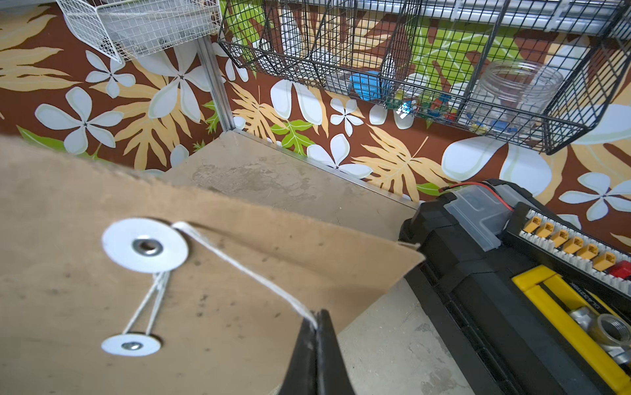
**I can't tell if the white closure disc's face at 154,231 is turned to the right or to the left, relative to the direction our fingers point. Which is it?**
to the right

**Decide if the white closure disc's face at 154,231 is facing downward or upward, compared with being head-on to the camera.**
downward

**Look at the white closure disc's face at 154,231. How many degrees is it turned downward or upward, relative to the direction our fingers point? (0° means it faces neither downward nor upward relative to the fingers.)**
downward by 7 degrees

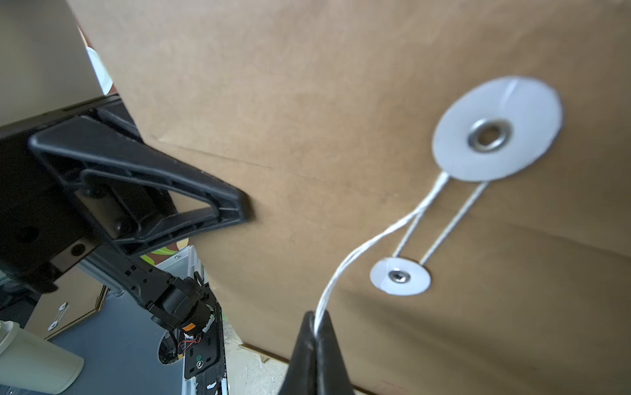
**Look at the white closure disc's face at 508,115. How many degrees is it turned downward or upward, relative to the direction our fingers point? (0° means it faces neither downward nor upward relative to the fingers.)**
downward by 9 degrees

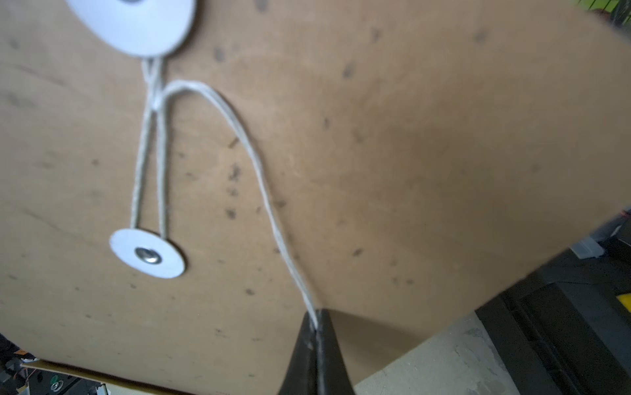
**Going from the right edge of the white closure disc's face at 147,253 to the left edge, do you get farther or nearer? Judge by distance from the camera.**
farther

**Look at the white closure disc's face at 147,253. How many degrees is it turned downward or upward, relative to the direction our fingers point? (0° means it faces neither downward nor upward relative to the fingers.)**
downward by 11 degrees

